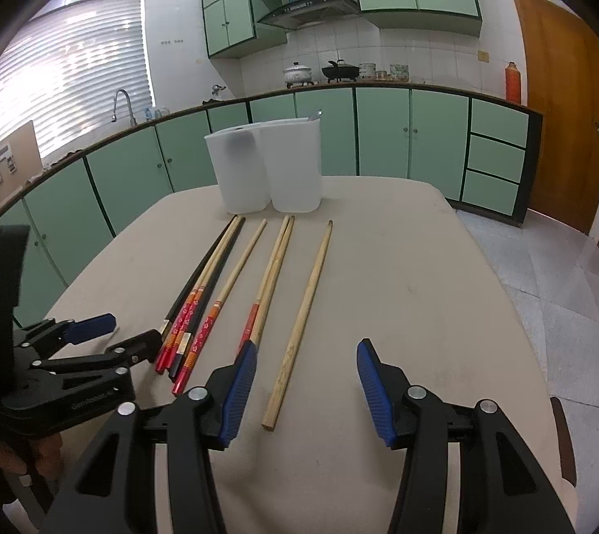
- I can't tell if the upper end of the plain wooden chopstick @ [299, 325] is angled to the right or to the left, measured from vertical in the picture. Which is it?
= right
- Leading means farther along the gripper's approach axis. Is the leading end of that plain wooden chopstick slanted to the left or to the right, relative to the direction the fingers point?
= right
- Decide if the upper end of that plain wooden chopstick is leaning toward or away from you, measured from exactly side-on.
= away
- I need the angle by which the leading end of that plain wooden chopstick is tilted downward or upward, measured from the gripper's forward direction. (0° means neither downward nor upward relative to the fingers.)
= up by 27°
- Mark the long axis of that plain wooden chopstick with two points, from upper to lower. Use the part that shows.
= [332, 221] and [266, 429]
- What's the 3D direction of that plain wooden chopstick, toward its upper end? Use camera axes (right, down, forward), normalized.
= (0.24, -0.61, 0.75)
